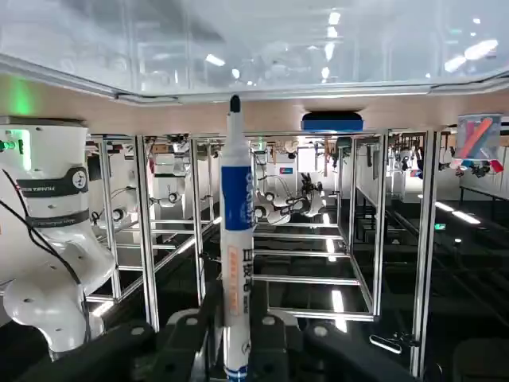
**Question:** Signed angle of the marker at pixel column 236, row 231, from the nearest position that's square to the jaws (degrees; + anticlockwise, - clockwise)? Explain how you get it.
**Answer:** Ends: lower column 236, row 381; upper column 237, row 95
Axis, upper to lower (right, down, forward): [-0.01, 0.99, 0.14]
Fingers: [0.02, -0.11, 0.99]
Result: -1

